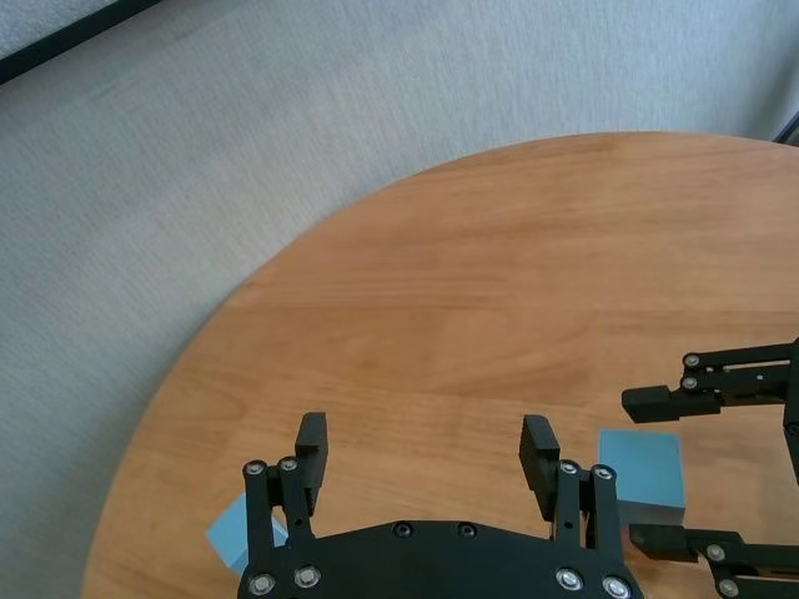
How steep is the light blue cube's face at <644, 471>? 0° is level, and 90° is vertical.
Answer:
2°.
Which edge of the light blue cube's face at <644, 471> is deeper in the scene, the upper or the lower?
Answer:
The upper edge.
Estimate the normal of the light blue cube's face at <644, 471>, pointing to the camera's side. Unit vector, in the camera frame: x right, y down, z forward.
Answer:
x=-0.30, y=-0.71, z=-0.64
